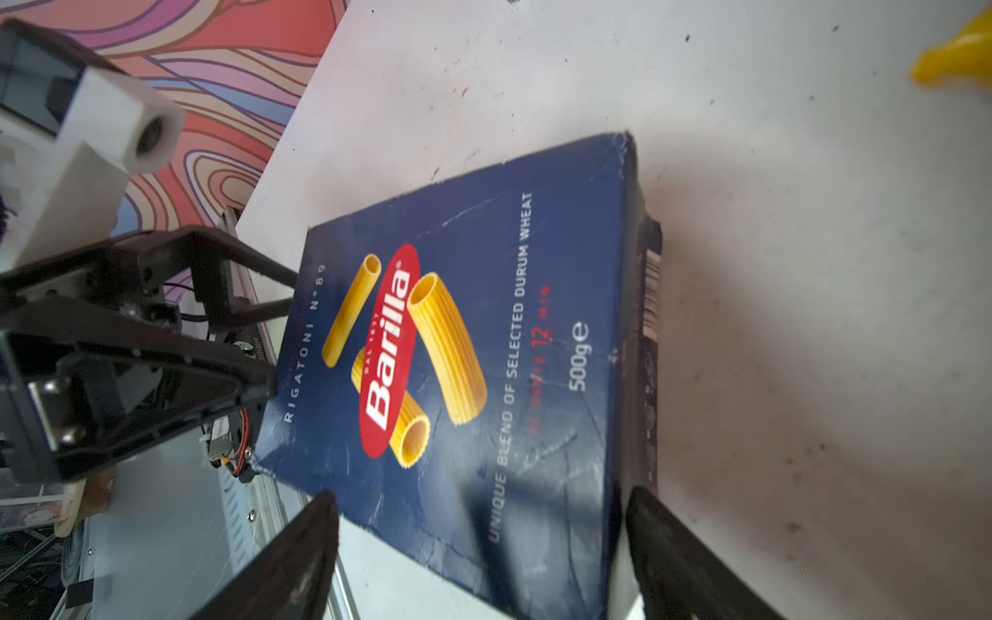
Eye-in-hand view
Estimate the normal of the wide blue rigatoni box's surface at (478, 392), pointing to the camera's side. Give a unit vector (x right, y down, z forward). x=-0.56, y=-0.24, z=-0.79
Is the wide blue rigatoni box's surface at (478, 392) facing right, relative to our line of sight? No.
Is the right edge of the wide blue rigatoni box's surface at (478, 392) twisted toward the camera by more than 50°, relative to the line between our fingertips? No.
